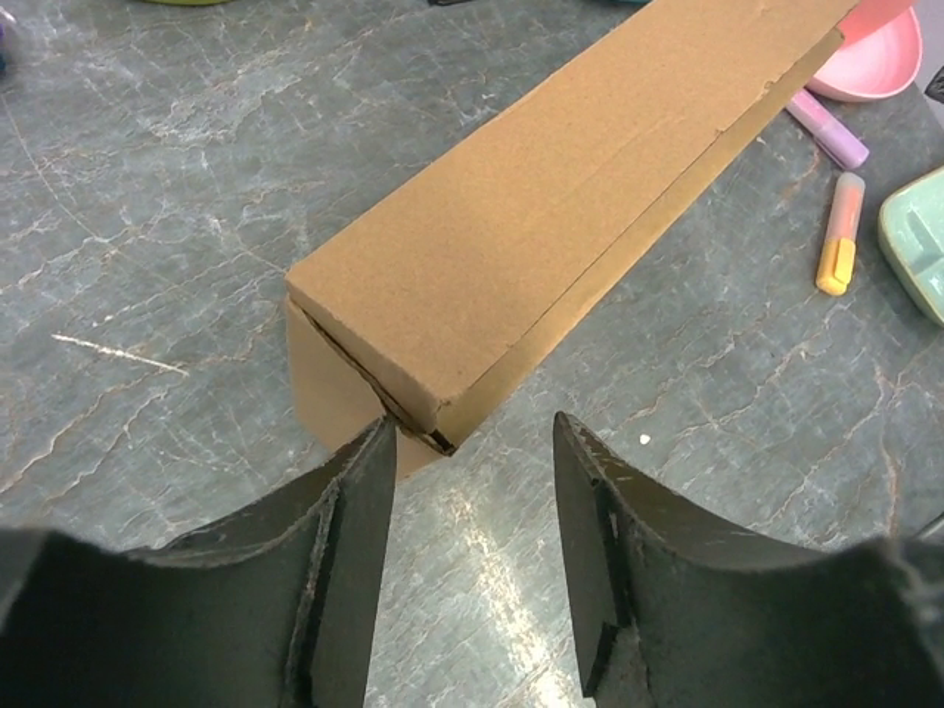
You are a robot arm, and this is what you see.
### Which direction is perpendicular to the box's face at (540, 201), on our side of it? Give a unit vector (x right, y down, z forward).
x=0.01, y=-0.50, z=-0.87

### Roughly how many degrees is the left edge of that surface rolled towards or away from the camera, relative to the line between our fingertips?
1° towards the camera

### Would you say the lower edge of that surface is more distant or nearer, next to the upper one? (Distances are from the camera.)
nearer

